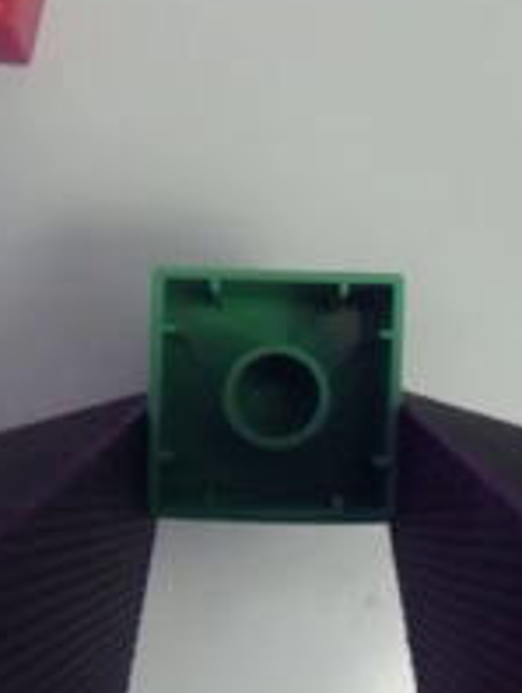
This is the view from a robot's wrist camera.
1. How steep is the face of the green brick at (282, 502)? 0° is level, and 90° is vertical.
6°
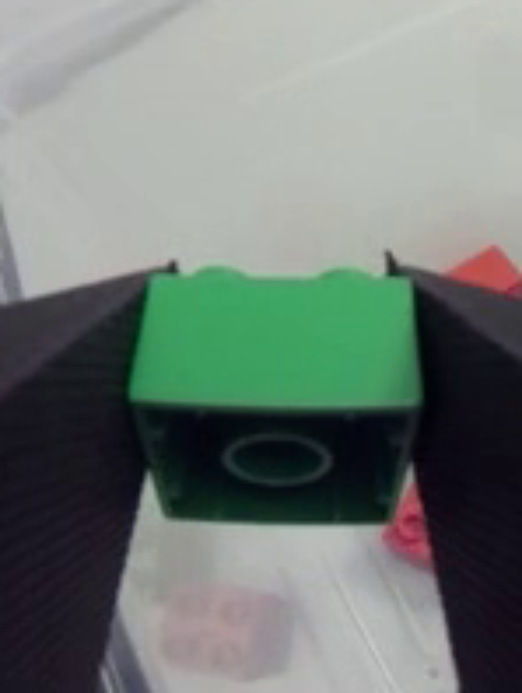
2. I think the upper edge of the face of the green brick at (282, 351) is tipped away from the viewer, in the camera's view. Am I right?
yes
